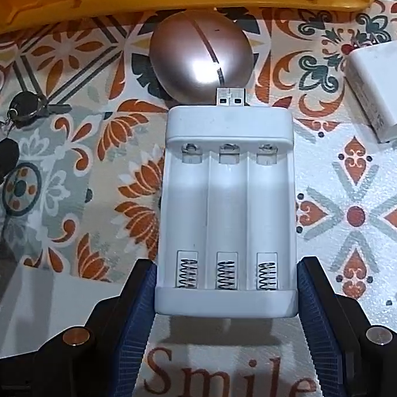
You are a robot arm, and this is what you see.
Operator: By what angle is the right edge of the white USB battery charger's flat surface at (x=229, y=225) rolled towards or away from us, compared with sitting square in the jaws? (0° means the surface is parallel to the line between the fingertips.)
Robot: towards by 2°
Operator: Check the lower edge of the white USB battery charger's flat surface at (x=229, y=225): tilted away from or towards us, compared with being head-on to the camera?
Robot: towards
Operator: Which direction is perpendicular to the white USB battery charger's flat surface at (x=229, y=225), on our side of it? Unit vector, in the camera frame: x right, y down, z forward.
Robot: (-0.10, -0.30, -0.95)
